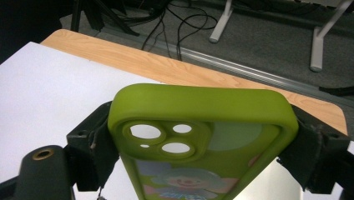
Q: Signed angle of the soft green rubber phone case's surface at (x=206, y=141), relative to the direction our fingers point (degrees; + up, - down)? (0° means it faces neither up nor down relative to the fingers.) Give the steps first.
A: Normal (right, down, forward): [-0.02, 0.72, -0.70]
Fingers: [-0.01, -0.31, 0.95]
Result: -28
